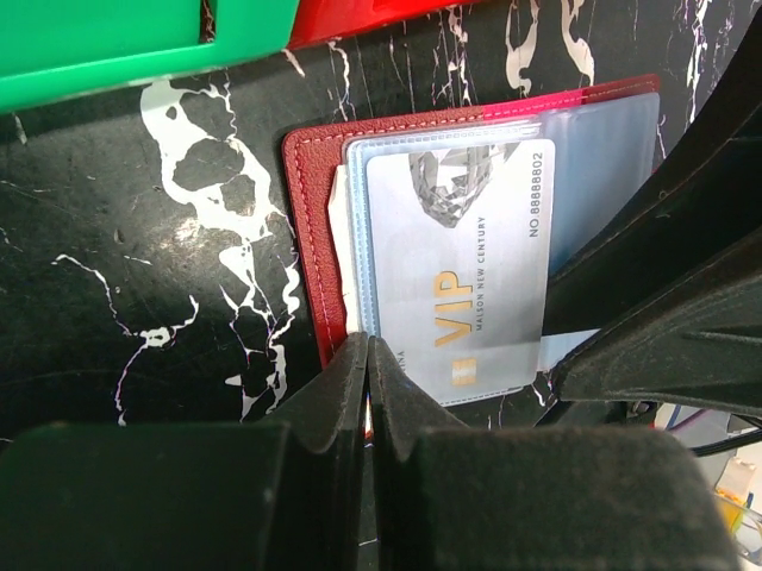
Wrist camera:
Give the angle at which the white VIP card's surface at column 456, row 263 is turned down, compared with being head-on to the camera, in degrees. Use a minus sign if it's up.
21
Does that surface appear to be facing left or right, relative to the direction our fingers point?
right
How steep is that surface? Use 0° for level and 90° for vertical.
29 deg
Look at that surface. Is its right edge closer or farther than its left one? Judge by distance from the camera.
farther
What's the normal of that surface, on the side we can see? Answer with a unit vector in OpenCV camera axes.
[0.19, 0.38, -0.91]
